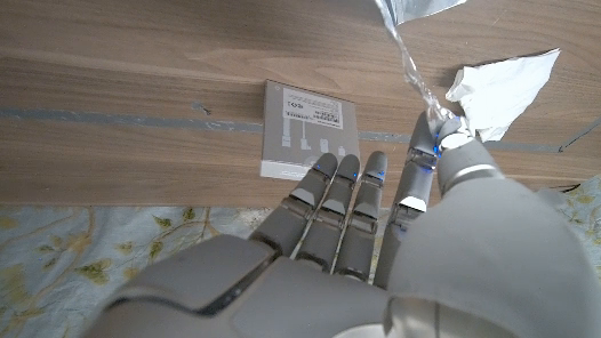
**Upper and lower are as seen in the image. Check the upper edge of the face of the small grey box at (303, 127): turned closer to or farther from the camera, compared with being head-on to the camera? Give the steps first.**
Normal (right, down, forward): (0.17, -0.53, -0.83)
Result: Farther

